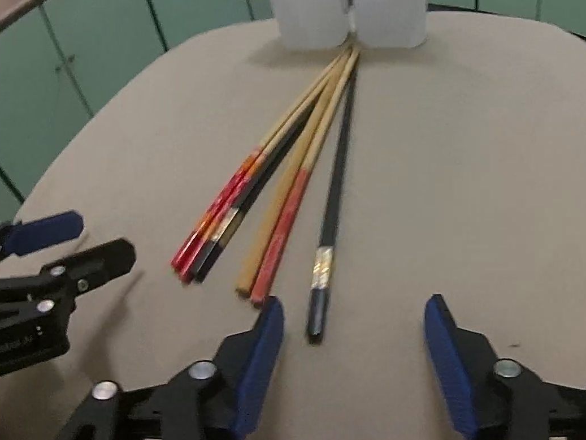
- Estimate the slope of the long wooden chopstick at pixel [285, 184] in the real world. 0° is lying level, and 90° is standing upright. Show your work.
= Ends: upper [337, 75]; lower [239, 295]
Axis, lower to upper (right, down, forward): (0.29, -0.77, 0.56)
Up: (-0.24, -0.64, -0.73)
Result: 1°
